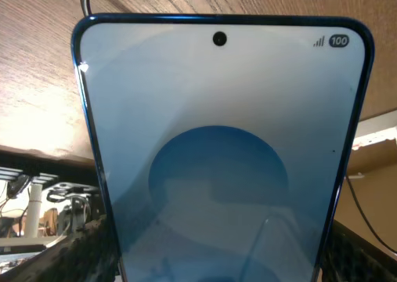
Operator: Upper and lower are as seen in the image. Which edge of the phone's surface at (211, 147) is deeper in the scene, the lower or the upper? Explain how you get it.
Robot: Normal (right, down, forward): x=-0.14, y=0.46, z=-0.88
Result: the lower edge
